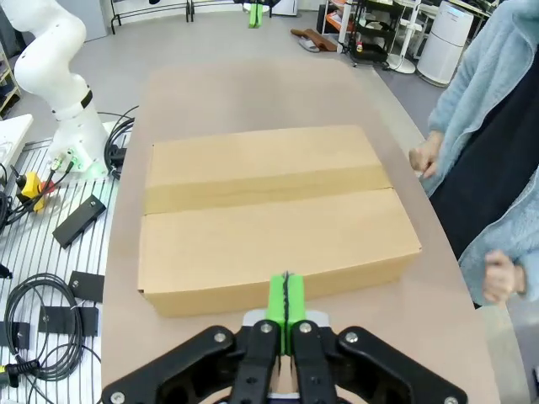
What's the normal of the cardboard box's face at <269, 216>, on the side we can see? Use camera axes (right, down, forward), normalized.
[0.05, -0.60, -0.80]
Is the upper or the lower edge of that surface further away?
The upper edge
